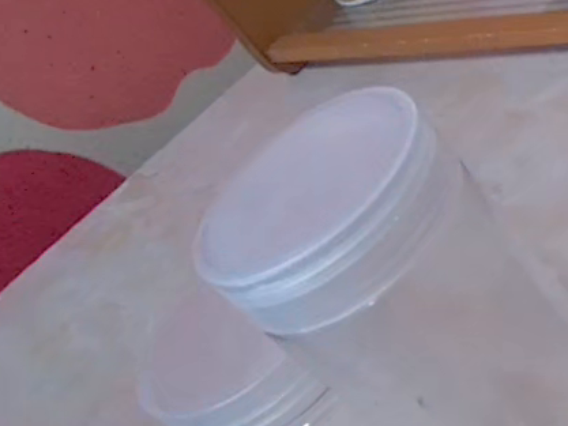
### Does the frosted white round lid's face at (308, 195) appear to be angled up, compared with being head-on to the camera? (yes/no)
yes

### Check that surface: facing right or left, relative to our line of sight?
left

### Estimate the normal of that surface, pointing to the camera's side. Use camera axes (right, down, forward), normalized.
[-0.61, -0.65, -0.44]

